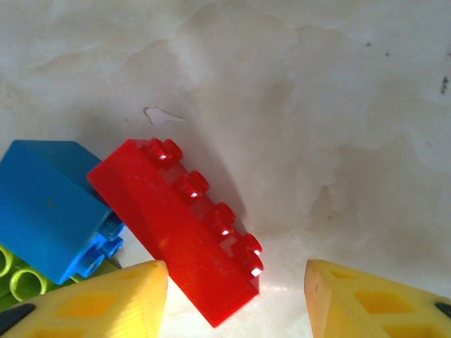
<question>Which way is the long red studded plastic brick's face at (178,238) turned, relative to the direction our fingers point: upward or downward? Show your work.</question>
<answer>Normal (right, down, forward): [-0.05, 0.07, -1.00]
Fingers: [0.02, -0.45, 0.89]
Result: Upward.</answer>
